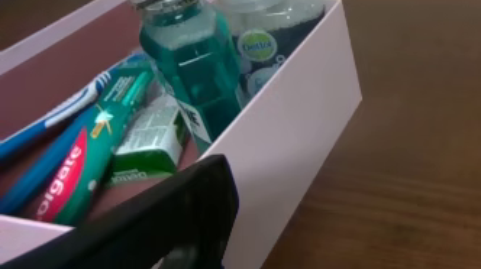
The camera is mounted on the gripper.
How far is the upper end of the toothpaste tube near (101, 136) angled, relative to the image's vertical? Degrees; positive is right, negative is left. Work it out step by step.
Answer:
Ends: upper (142, 61); lower (53, 222)
Result: 29
